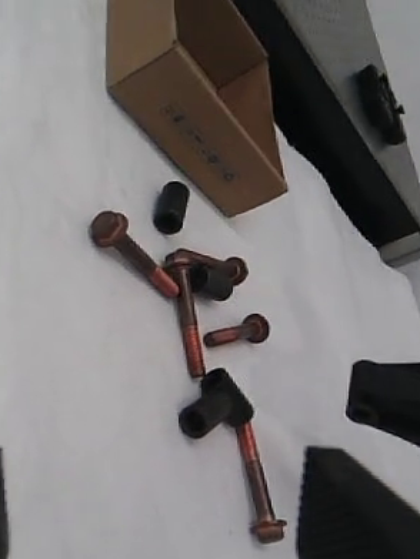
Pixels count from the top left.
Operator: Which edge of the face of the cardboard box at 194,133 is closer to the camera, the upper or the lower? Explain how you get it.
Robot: Normal (right, down, forward): (0.07, 0.81, -0.59)
Result: Upper
